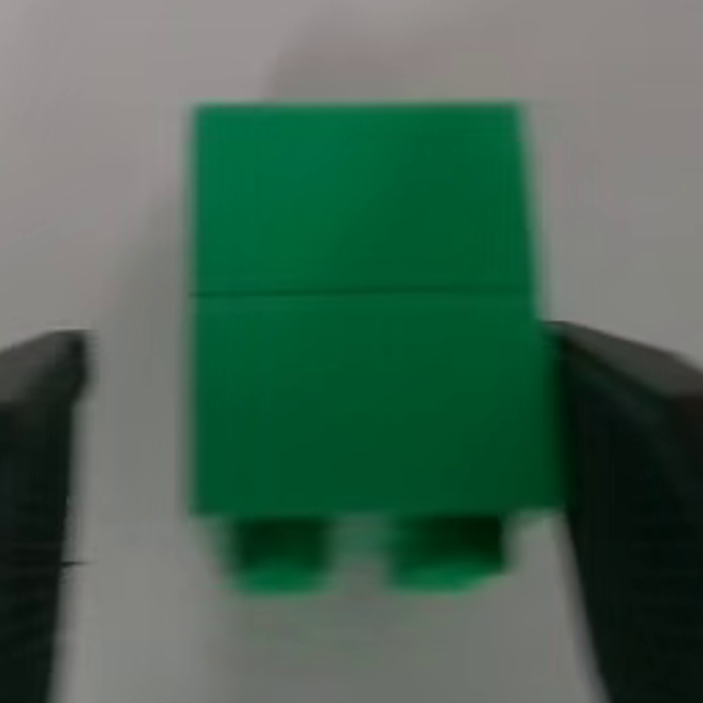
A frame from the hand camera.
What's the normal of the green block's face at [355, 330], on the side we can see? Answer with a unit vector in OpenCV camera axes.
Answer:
(0.08, -0.17, -0.98)
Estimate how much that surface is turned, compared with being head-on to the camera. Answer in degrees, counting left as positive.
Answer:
-5
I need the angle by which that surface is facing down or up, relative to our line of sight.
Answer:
11 deg up.
